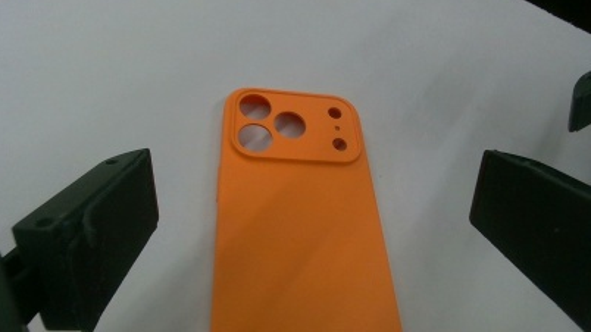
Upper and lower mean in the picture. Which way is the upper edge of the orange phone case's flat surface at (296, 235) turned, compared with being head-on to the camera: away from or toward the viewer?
away from the viewer
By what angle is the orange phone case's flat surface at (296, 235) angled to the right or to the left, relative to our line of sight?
13° to the right
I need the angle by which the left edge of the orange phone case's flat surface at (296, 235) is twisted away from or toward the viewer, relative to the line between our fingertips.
10° toward the viewer
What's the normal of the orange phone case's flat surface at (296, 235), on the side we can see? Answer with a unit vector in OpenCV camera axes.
(0.22, -0.46, -0.86)
